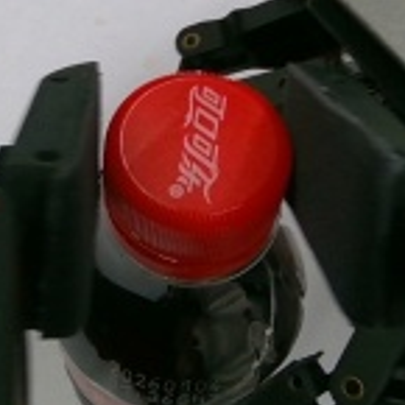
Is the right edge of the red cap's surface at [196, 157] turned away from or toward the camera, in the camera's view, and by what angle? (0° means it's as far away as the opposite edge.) away by 8°
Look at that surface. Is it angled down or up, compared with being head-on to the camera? up
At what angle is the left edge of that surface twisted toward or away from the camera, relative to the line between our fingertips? toward by 3°
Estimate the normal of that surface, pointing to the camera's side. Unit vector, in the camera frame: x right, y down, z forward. x=0.13, y=-0.43, z=-0.89
